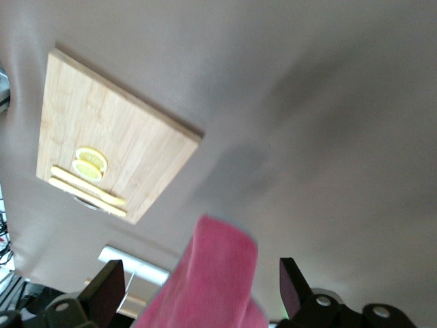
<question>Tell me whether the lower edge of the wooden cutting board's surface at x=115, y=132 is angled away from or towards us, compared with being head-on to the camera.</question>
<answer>away from us</answer>
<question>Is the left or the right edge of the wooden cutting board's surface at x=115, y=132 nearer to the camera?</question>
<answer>the right edge</answer>
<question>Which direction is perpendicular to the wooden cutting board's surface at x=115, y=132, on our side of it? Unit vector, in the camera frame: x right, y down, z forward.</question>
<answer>x=-0.20, y=0.68, z=-0.71</answer>
